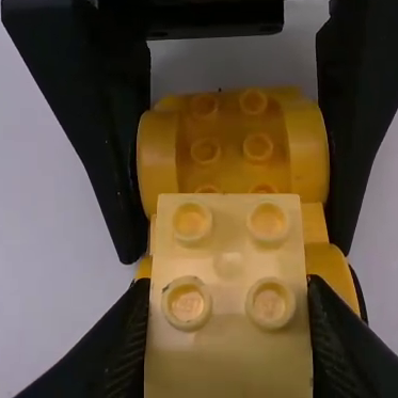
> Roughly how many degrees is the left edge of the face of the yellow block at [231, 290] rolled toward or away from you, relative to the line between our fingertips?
1° toward me
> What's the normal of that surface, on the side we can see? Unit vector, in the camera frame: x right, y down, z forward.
[-0.05, -0.33, -0.94]
